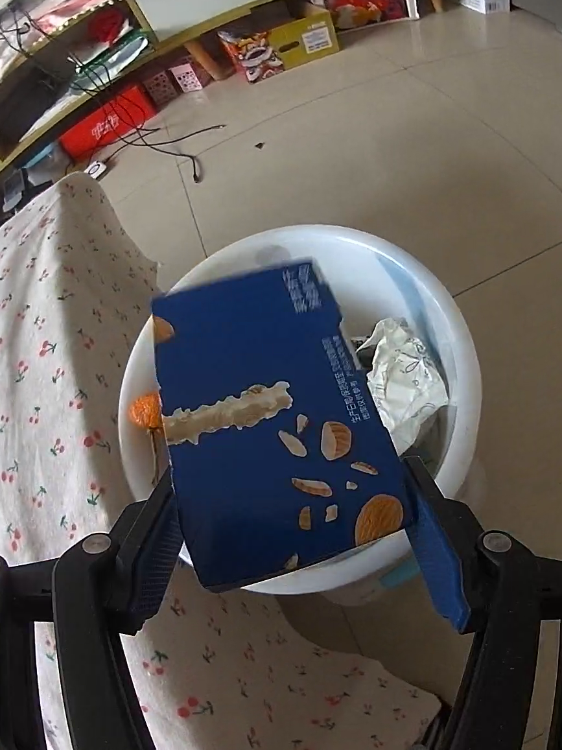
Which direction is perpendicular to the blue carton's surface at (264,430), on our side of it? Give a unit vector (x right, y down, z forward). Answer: x=-0.03, y=-0.37, z=-0.93
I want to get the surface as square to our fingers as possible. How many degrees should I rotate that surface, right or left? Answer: 0°
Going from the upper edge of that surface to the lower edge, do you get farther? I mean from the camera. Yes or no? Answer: no
